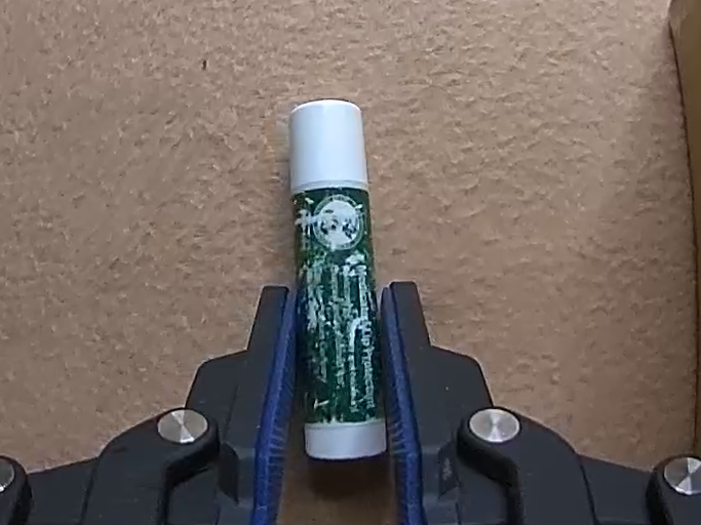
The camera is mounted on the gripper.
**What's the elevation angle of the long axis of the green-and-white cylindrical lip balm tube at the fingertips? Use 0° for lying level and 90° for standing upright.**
2 degrees

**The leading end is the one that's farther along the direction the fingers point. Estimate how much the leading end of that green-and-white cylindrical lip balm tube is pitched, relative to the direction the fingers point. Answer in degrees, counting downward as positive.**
-55

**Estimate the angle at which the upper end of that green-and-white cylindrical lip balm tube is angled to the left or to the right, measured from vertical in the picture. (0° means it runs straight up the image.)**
left by 4 degrees

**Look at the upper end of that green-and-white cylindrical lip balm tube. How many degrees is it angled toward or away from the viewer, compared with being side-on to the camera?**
away by 8 degrees

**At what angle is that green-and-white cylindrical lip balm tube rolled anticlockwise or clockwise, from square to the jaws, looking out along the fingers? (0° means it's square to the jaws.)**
anticlockwise by 5 degrees

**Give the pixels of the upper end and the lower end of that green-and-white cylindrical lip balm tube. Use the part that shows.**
[323, 101] and [348, 459]

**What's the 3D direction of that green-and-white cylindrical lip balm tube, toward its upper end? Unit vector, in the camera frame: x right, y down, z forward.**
(-0.08, -0.99, 0.15)

